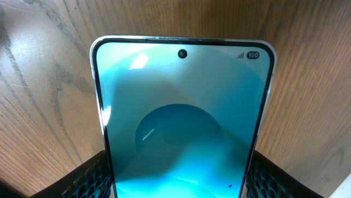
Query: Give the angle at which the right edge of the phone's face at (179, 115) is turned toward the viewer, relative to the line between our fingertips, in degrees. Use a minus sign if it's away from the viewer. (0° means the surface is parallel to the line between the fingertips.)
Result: 1
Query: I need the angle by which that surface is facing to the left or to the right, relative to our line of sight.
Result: 1° left
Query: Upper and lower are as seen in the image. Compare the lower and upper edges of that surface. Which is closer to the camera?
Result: upper
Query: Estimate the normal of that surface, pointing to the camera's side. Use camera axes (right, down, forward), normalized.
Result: (-0.03, 0.37, -0.93)
